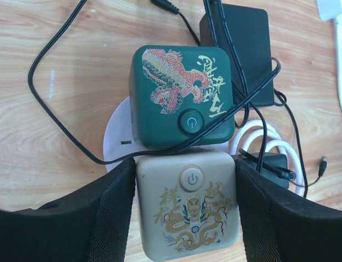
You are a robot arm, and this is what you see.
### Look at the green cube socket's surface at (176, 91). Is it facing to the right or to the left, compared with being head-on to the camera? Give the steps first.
Normal (right, down, forward): (0.20, -0.05, -0.98)
Result: to the right

